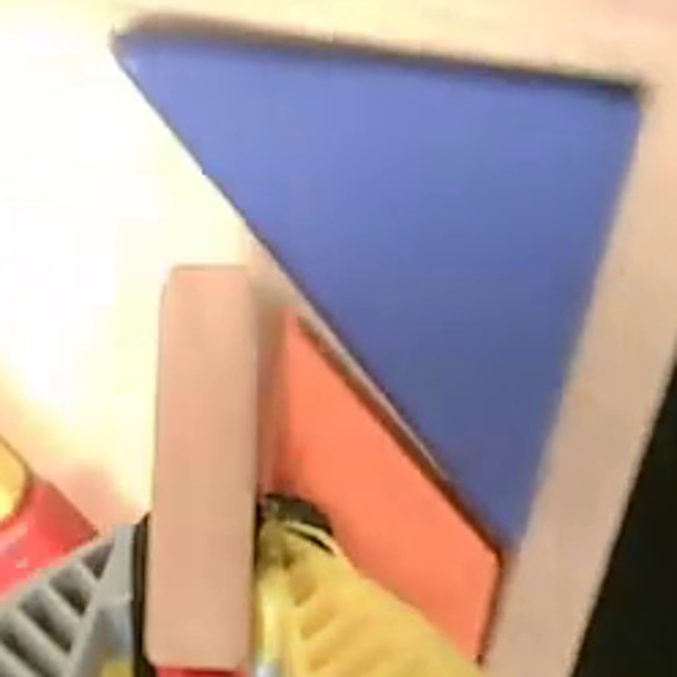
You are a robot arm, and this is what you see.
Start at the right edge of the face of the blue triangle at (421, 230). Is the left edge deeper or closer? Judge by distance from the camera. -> closer
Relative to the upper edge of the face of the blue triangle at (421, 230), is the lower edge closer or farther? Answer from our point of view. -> farther
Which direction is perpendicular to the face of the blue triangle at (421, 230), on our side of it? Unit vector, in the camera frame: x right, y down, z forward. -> (0.08, 0.46, -0.89)
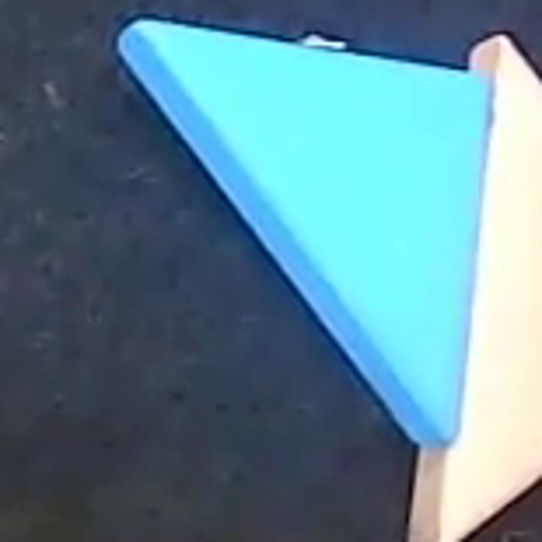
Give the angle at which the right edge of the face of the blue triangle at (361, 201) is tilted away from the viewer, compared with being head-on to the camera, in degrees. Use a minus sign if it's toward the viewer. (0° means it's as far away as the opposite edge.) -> 17
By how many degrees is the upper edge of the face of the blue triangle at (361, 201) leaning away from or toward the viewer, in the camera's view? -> away from the viewer by 9 deg
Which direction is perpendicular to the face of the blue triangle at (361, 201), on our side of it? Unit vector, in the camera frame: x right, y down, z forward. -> (0.24, -0.10, -0.97)
